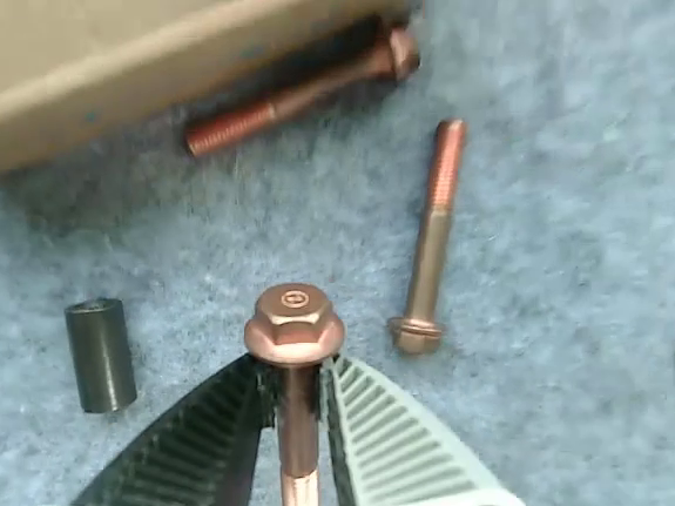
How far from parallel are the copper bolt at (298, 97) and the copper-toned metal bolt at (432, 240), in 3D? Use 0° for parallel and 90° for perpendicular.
59°

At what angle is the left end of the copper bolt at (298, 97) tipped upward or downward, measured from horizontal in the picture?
downward by 25°

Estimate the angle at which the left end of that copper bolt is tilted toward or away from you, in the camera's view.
away from me by 1°

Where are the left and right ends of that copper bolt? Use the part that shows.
(187, 147) and (416, 42)

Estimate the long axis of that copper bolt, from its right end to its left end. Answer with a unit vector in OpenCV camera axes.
x=-0.92, y=0.38, z=0.06

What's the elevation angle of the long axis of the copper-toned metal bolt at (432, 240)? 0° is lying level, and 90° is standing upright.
6°

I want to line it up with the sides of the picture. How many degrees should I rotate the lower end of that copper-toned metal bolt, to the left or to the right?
turn it to the right by 10°

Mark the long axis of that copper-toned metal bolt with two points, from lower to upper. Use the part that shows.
(413, 354) and (454, 119)

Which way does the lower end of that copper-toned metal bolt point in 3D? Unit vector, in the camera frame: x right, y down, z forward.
x=-0.16, y=0.99, z=0.01

